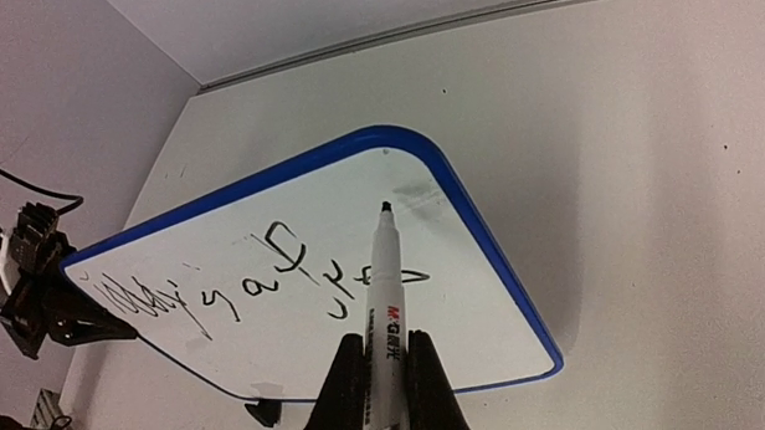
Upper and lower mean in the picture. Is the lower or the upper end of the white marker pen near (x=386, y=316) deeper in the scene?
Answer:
upper
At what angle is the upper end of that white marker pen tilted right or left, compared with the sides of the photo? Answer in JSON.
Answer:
{"direction": "none", "degrees": 0}
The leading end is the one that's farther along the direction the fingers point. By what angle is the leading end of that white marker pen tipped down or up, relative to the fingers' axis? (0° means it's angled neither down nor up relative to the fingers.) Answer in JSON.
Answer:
{"direction": "down", "degrees": 3}
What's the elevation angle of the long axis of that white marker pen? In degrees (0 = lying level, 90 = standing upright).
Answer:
22°
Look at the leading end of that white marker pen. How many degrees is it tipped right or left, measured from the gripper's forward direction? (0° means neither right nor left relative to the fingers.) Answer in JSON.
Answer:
{"direction": "none", "degrees": 0}
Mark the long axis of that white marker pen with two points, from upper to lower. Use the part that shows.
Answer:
(x=386, y=203) and (x=386, y=429)
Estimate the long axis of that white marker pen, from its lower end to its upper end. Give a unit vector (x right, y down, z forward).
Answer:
(0.01, -0.56, 0.83)
